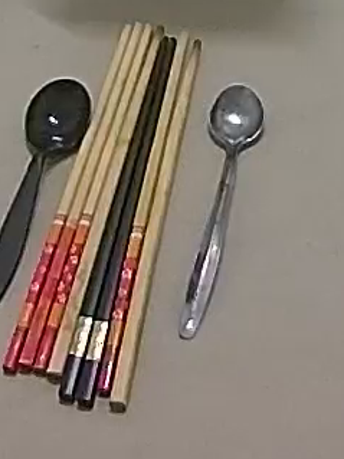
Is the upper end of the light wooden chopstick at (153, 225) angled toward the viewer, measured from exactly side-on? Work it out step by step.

Ends: upper (194, 38); lower (115, 411)
Axis, lower to upper (right, down, forward): (0.15, -0.78, 0.61)
Result: no

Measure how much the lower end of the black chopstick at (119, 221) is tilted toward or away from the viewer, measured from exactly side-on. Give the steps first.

Ends: lower (72, 404); upper (170, 36)
Axis, upper to lower (right, down, forward): (-0.16, 0.77, -0.61)
Result: 40° toward

